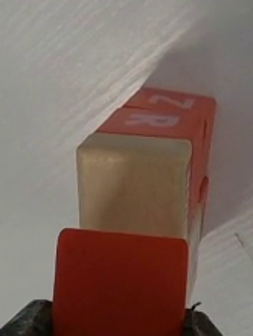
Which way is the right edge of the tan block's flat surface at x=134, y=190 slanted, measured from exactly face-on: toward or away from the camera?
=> Toward.
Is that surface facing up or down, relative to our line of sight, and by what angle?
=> 16° down.
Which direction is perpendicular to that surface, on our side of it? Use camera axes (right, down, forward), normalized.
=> x=-0.17, y=0.24, z=-0.96
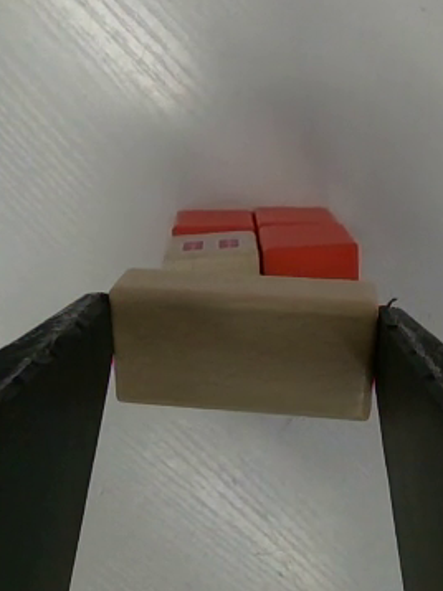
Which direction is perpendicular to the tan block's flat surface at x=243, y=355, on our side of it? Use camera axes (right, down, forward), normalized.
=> x=-0.13, y=0.34, z=-0.93
